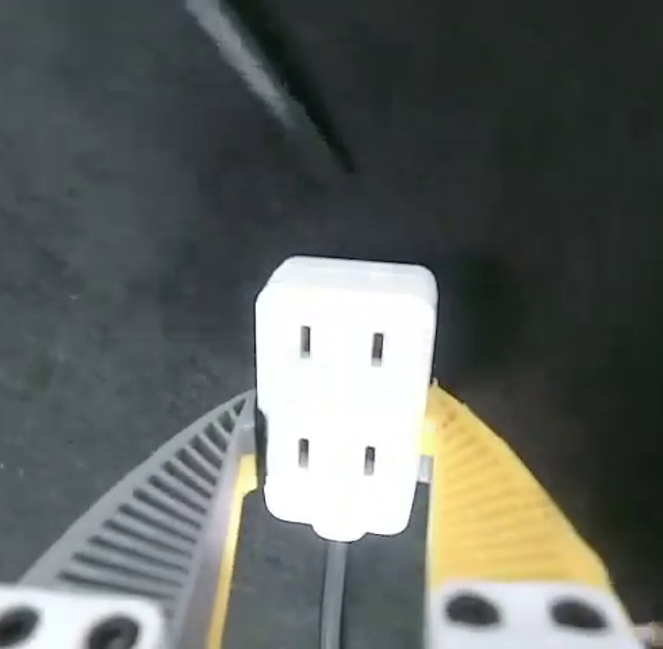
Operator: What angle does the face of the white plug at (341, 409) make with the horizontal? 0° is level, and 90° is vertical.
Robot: 4 deg.
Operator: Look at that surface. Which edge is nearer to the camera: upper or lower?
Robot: Upper.
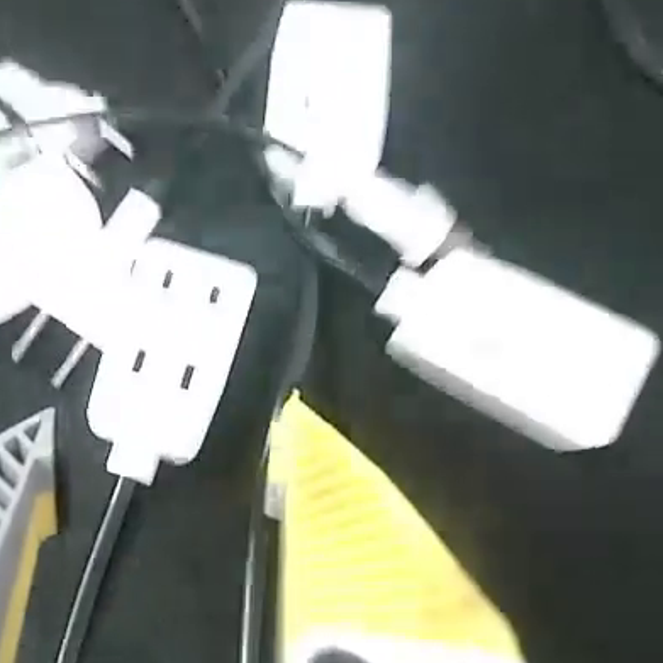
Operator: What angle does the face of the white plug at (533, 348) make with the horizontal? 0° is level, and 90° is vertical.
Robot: 11 deg.
